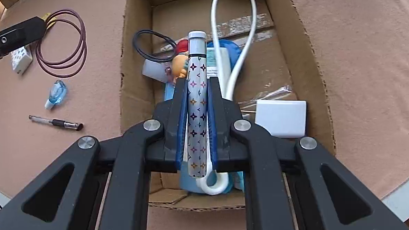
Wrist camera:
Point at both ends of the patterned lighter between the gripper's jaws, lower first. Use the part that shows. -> (197, 177) and (196, 31)
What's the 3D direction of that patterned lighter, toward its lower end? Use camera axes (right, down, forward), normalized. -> x=0.01, y=0.99, z=0.12
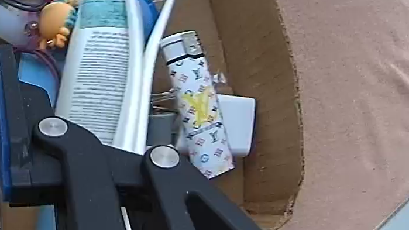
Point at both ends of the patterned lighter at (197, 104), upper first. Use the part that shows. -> (175, 32) and (214, 176)
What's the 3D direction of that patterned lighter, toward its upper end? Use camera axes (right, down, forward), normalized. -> x=-0.31, y=-0.95, z=0.04
